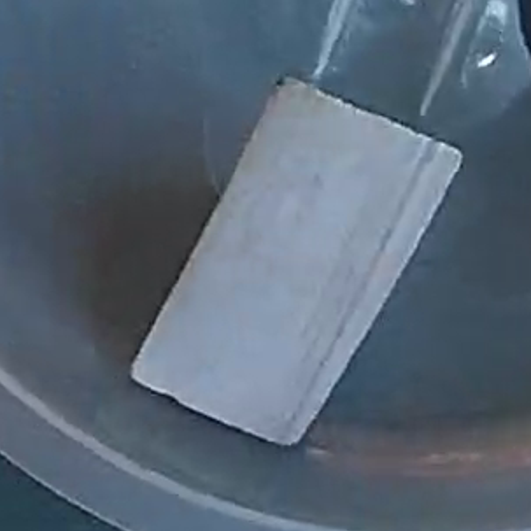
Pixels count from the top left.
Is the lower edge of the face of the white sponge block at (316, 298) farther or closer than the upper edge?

Farther

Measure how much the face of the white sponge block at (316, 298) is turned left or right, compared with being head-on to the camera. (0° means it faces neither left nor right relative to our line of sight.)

Right by 10 deg

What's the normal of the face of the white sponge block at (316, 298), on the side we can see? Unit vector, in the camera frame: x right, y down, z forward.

[0.10, 0.40, -0.91]

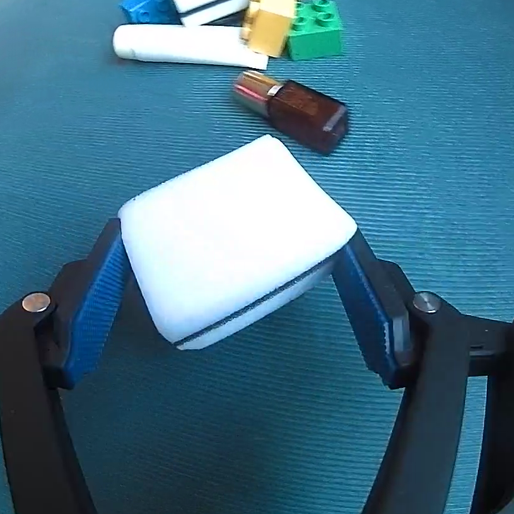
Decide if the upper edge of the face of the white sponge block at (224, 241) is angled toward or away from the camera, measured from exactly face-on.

Away

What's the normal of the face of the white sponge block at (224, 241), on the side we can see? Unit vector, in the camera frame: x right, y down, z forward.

[-0.10, -0.44, -0.89]

